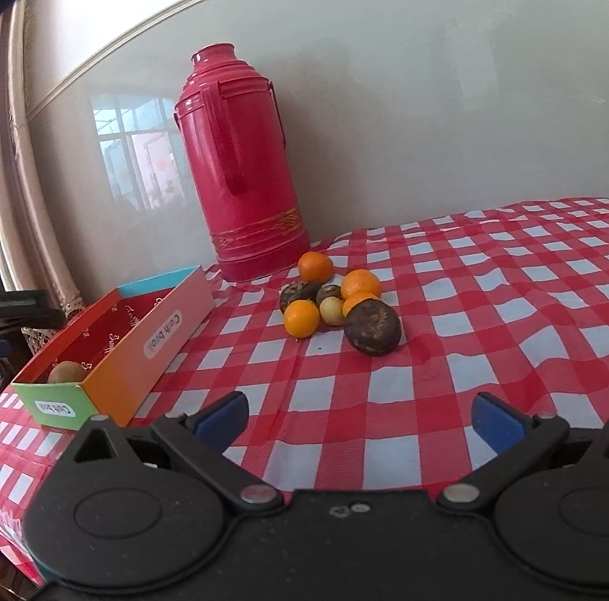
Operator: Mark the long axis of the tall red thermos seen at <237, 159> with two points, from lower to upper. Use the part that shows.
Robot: <266, 275> and <217, 43>
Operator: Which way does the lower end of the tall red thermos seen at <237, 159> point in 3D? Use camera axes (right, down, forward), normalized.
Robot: [0.23, 0.89, 0.39]
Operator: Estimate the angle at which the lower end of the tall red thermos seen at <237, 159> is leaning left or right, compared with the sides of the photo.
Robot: Right by 12 degrees
